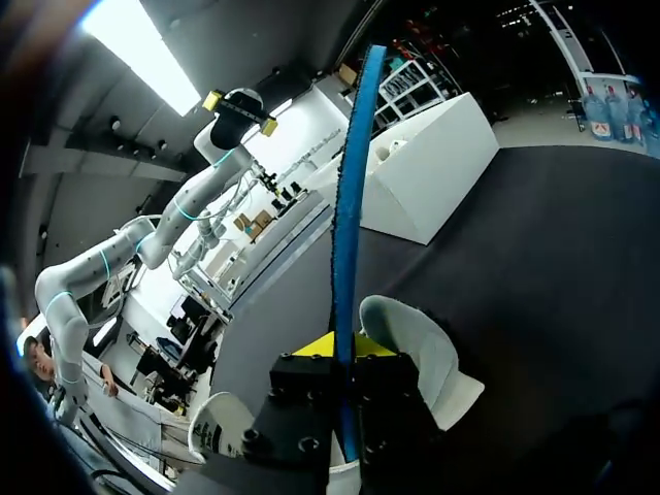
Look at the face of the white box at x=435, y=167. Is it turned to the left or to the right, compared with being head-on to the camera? Right
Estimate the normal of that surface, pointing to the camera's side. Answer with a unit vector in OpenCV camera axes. [0.30, 0.23, -0.93]
